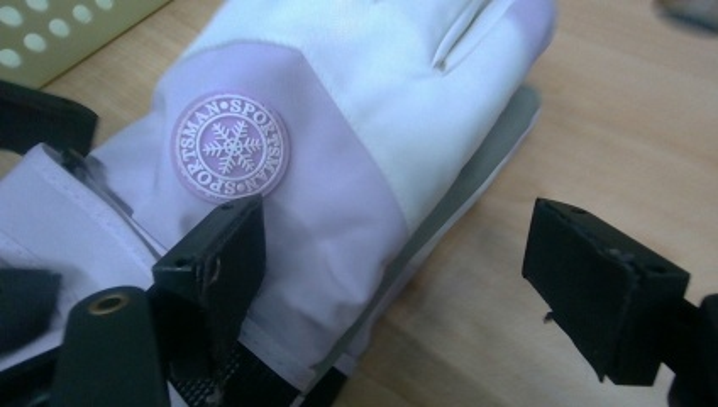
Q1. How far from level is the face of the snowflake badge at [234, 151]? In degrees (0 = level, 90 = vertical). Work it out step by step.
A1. Normal (right, down, forward): x=0.21, y=0.20, z=-0.96
Up: x=-0.07, y=-0.50, z=-0.86
Result: 45°.

